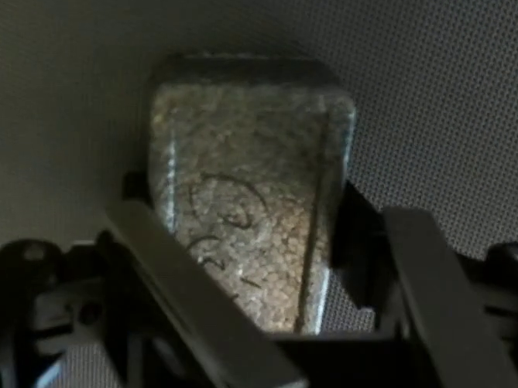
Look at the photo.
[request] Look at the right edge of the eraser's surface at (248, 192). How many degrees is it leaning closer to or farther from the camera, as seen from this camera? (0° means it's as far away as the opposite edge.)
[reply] 8 degrees farther
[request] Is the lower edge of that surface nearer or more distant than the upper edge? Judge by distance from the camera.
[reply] More distant
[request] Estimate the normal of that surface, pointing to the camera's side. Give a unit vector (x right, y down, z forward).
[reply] [0.14, 0.46, -0.88]
